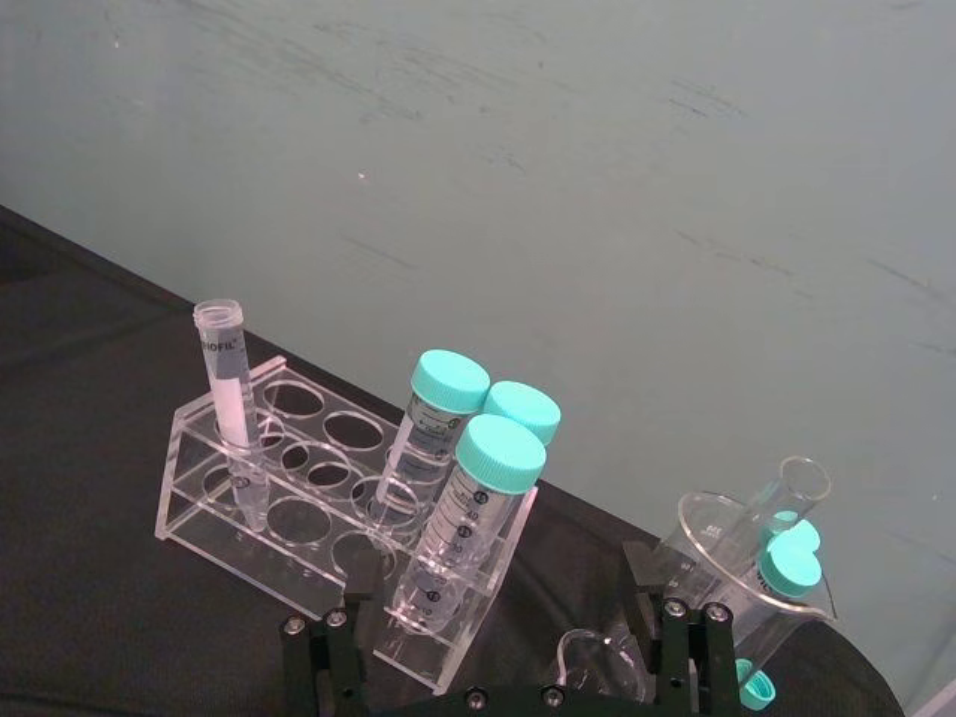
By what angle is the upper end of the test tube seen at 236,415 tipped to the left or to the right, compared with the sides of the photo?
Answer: Left by 11°.
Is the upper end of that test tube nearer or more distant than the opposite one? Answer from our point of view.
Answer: Nearer.
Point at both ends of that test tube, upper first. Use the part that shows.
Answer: 215,300 and 258,531
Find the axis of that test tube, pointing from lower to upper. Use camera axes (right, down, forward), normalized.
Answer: x=0.04, y=-0.88, z=-0.47
